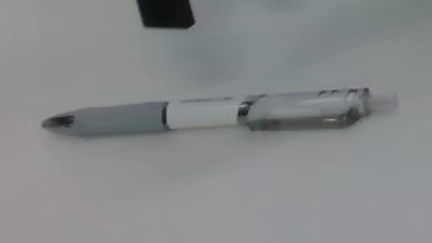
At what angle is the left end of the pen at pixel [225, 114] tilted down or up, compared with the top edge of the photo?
3 degrees down.
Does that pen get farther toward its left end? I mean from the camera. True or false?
True.
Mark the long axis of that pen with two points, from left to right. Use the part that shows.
[43, 124] and [397, 106]
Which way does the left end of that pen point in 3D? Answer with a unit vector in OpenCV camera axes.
(-0.95, 0.03, 0.33)
